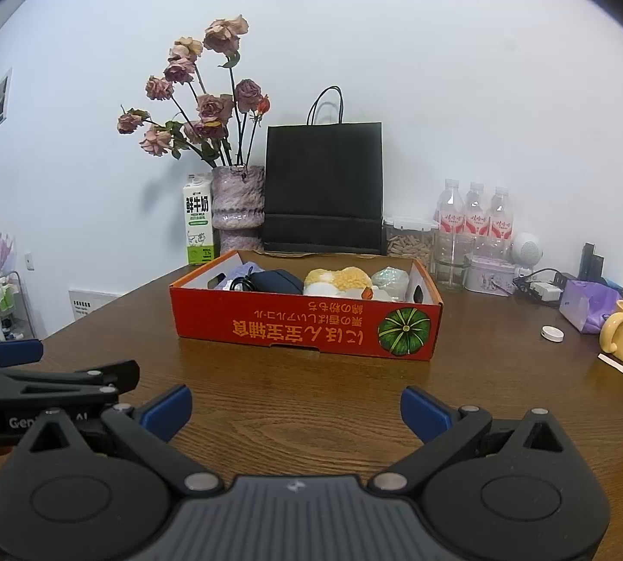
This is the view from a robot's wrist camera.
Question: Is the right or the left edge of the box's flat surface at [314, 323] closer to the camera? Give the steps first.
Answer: Normal (right, down, forward): (-0.17, 0.33, -0.93)
Result: Right

